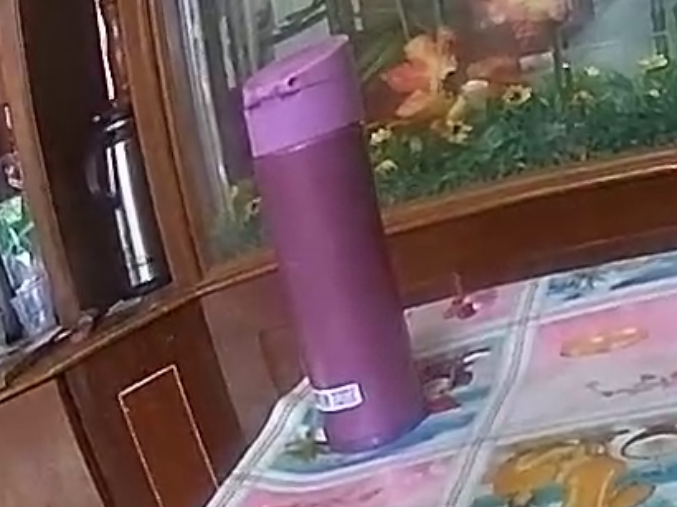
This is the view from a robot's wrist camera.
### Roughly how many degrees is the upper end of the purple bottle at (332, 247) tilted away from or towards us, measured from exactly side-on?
9° towards

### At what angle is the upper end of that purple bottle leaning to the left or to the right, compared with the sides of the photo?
14° left

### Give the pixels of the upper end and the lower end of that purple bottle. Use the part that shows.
(289, 50) and (389, 441)

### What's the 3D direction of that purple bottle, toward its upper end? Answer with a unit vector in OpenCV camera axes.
(-0.31, -0.94, -0.15)

